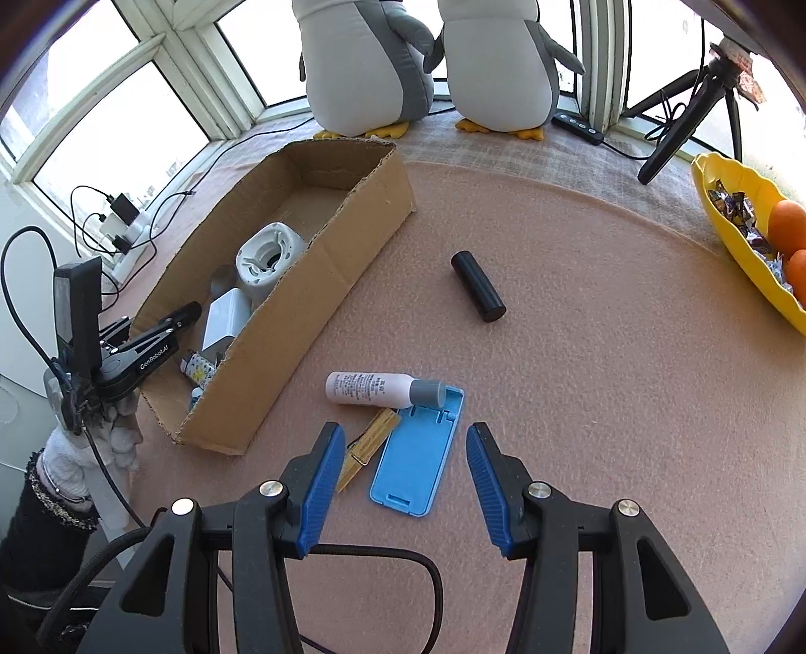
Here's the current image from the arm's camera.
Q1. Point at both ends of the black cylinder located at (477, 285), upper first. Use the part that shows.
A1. (458, 252) and (496, 320)

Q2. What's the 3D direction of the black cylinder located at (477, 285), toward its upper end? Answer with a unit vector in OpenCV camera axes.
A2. x=-0.29, y=-0.81, z=0.50

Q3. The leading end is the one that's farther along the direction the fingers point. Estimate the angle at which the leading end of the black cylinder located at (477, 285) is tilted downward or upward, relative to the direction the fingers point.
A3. 48 deg up.

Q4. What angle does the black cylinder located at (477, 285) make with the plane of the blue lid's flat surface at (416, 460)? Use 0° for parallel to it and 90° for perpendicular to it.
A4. 0 deg.

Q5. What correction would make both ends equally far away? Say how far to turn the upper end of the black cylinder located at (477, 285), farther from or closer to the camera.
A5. Turn it 32 deg closer to the camera.

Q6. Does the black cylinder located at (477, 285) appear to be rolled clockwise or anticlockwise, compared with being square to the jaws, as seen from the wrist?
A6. Anticlockwise.

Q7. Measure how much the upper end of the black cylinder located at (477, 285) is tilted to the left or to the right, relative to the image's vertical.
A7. 29 deg left.

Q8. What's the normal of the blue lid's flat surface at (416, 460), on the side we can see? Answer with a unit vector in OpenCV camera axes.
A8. x=-0.23, y=-0.46, z=-0.86

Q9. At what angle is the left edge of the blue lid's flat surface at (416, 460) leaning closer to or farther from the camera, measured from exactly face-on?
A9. 11 deg farther.

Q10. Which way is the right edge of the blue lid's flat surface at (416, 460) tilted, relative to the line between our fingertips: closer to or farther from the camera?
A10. Closer.

